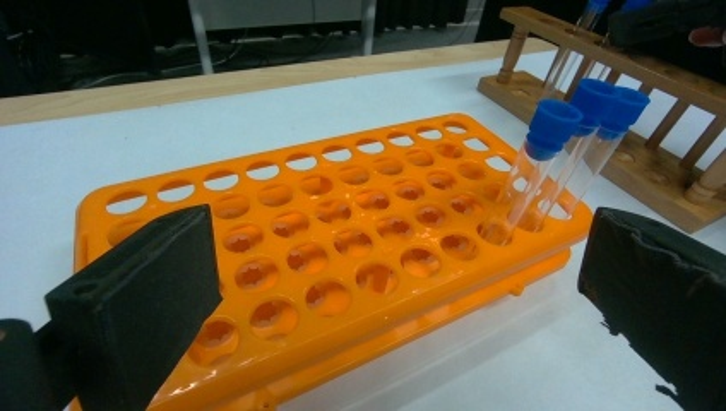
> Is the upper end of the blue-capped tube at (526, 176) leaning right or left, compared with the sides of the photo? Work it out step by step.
Ends: upper (566, 103); lower (491, 242)
Result: right
